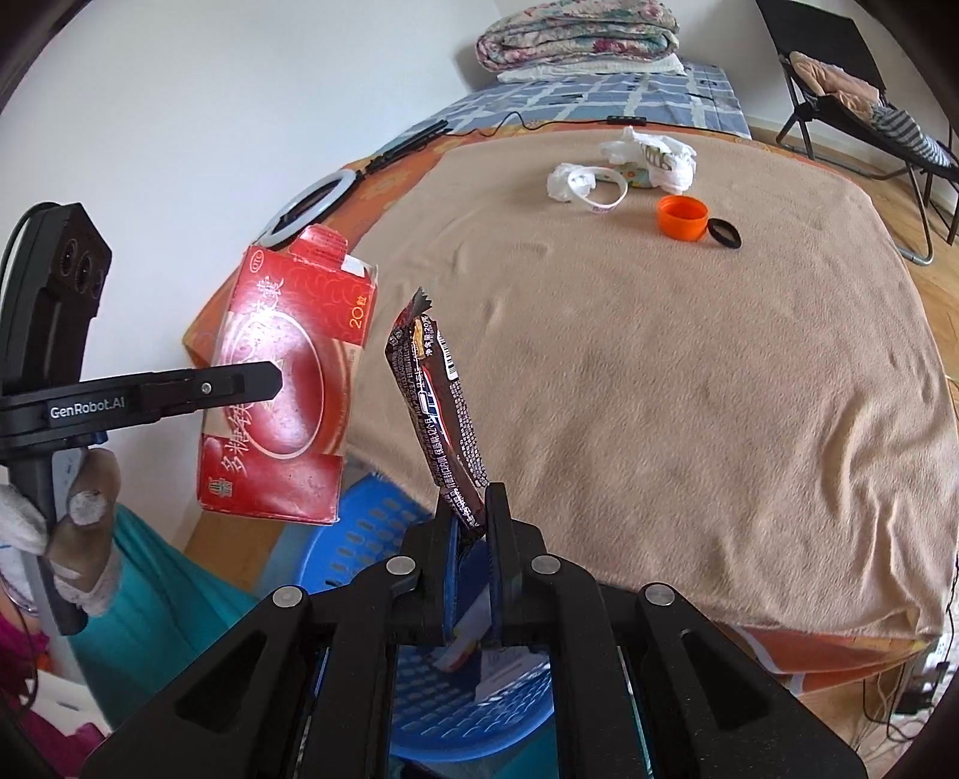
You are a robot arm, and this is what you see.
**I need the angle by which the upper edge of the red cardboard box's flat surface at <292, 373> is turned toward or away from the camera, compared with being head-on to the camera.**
away from the camera by 4 degrees

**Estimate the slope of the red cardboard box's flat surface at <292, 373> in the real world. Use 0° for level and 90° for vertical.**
62 degrees

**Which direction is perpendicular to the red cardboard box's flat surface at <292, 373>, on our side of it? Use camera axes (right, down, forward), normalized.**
x=0.57, y=-0.02, z=-0.82

